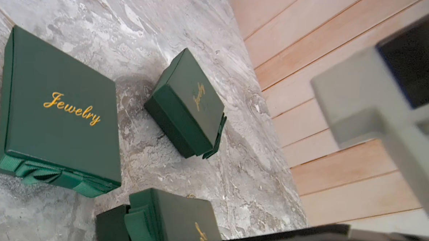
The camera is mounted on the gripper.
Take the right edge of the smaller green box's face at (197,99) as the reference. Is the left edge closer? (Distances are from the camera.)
yes
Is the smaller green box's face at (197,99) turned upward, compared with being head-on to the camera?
yes
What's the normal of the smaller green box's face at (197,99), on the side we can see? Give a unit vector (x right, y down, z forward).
x=0.84, y=-0.42, z=-0.35
